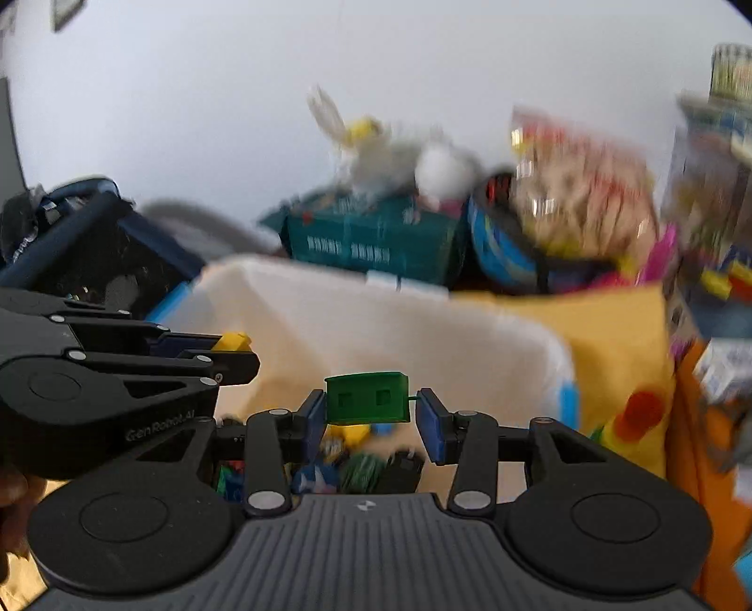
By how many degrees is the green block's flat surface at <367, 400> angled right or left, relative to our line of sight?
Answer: 9° left
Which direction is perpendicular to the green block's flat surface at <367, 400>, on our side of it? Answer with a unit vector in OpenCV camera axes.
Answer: (-0.13, -0.20, -0.97)
